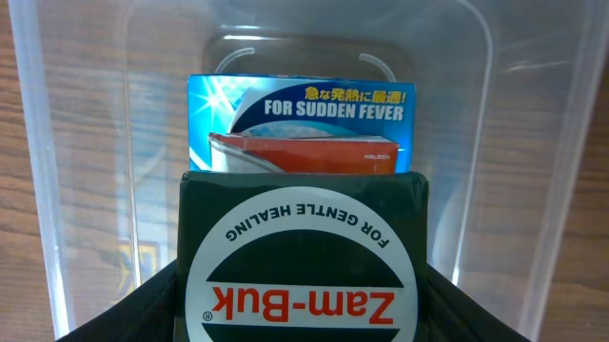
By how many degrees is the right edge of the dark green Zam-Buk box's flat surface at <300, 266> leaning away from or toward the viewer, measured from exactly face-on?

away by 1 deg

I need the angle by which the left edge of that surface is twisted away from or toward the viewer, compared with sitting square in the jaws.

toward by 1 deg

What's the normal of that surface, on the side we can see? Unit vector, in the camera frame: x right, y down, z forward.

[0.03, -0.06, -1.00]

